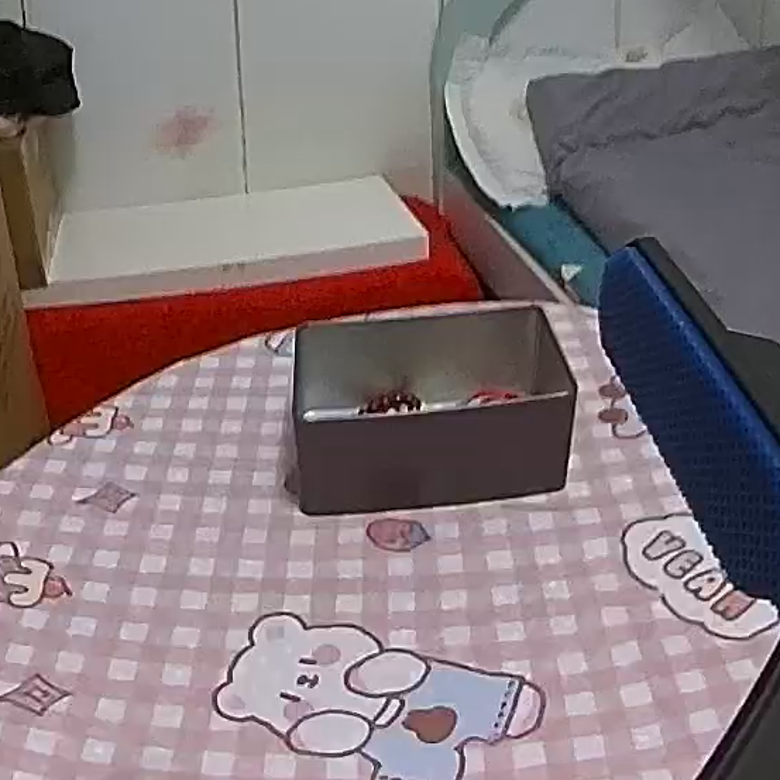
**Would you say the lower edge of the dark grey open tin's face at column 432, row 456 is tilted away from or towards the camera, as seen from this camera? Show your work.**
Normal (right, down, forward): [0.09, 0.58, -0.81]
Result: away from the camera

